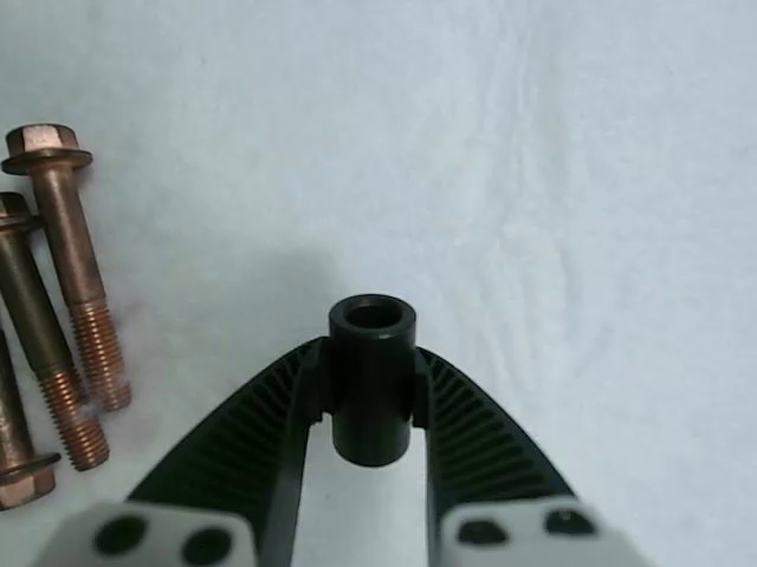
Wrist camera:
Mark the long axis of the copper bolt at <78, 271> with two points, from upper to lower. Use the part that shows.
<39, 124> and <115, 410>
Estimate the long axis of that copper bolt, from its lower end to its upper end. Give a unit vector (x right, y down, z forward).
x=-0.20, y=-0.97, z=-0.10
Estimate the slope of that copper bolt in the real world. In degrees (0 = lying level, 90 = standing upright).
6 deg
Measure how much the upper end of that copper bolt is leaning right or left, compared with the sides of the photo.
15 deg left
